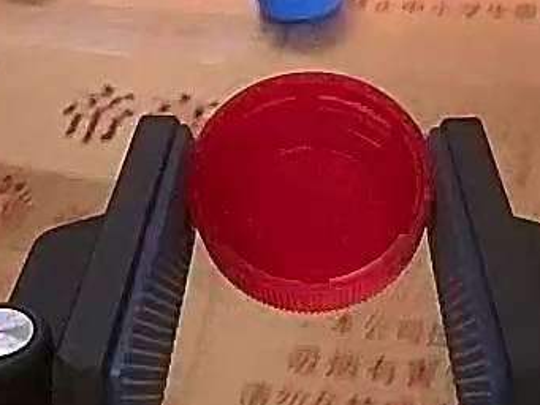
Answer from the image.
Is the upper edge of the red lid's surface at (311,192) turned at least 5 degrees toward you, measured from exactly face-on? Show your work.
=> Normal (right, down, forward): [-0.14, -0.29, -0.95]
Result: no
